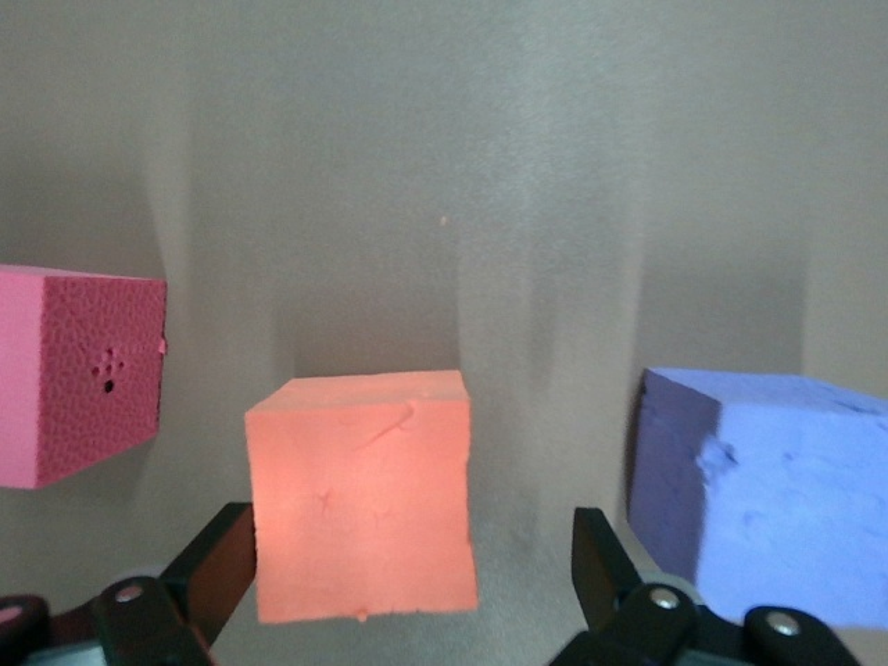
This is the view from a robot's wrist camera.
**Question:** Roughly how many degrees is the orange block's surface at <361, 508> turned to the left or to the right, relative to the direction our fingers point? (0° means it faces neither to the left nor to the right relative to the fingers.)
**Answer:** 1 degree left.

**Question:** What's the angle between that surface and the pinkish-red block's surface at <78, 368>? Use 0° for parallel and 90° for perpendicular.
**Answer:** 88 degrees.

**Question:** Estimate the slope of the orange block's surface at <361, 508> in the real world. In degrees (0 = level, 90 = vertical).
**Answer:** 1 degree.

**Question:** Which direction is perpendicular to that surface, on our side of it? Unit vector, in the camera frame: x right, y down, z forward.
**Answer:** (-0.03, 0.06, -1.00)

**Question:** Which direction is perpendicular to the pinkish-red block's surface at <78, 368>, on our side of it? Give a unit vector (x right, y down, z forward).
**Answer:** (0.99, 0.12, -0.05)

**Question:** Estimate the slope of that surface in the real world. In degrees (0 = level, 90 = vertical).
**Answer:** 89 degrees.

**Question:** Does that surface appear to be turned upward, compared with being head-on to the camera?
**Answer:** No.

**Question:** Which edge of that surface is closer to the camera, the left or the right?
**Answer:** Left.

